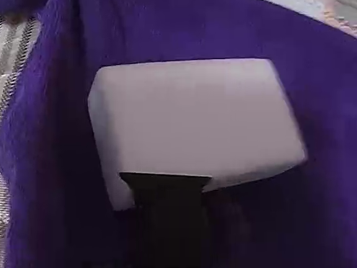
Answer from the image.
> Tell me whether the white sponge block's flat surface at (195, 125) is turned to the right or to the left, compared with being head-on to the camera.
right
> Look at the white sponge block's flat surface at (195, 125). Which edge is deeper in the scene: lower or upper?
upper
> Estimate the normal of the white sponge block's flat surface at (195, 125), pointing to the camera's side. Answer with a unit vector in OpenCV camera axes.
[0.37, -0.36, -0.86]
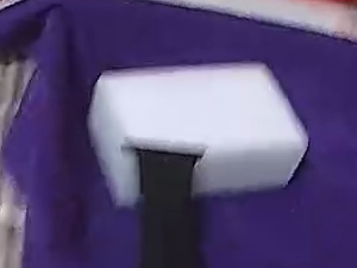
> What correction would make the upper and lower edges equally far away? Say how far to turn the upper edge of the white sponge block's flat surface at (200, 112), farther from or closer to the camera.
turn it closer to the camera by 46°
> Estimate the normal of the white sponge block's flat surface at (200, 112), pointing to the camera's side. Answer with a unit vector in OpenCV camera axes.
[0.25, -0.67, -0.70]
